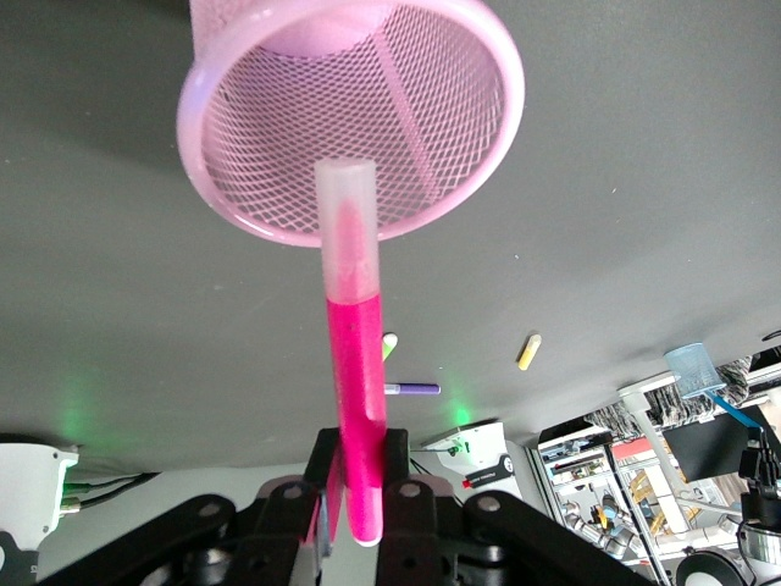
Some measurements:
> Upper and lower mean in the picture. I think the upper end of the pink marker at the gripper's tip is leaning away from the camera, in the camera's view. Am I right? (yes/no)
No
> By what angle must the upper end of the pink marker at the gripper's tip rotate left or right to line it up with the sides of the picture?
Turn it 3° right
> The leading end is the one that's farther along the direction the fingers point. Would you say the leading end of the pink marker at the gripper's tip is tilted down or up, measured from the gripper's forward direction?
Down
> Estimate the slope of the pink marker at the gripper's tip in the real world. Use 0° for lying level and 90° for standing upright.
39°
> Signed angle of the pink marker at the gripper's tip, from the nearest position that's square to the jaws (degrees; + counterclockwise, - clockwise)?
0
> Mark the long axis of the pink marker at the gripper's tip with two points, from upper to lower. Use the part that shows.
(346, 159) and (368, 545)
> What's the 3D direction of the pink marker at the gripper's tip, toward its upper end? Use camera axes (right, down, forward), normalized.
(-0.02, -0.92, -0.38)
